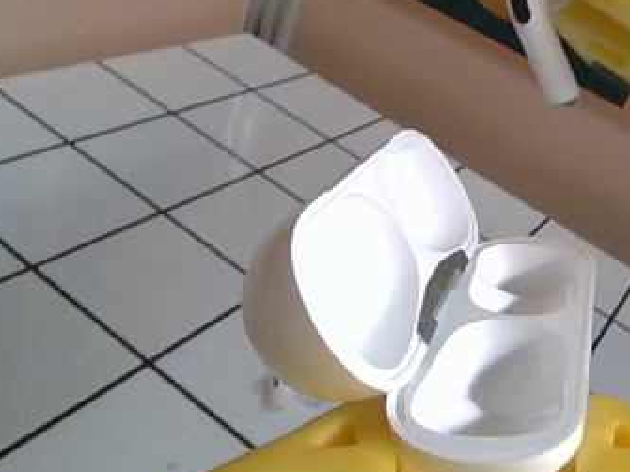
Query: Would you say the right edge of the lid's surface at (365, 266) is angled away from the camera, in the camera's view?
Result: yep
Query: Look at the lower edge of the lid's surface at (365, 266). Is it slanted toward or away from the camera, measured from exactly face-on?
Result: toward
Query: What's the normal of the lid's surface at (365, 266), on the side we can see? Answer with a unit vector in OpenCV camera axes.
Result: (0.75, -0.40, -0.53)
